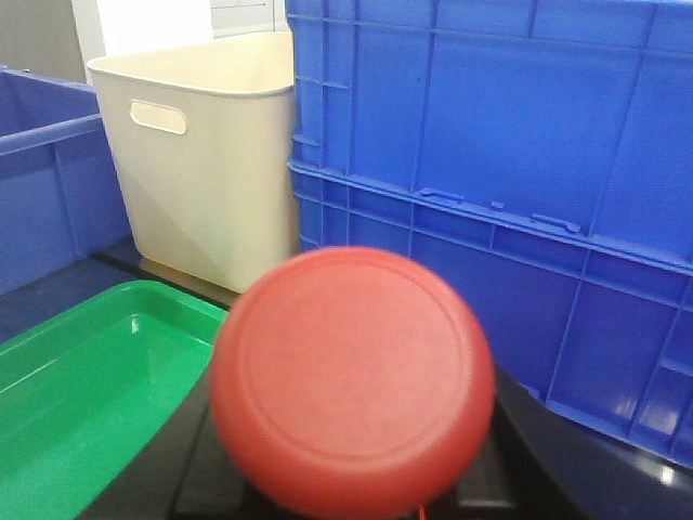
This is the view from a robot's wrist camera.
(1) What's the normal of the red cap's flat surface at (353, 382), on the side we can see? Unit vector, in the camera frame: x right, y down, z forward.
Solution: x=0.05, y=-0.57, z=-0.82
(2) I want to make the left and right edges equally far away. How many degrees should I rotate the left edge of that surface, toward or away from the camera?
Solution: Turn it 4° away from the camera
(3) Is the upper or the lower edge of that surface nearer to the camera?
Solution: The lower edge
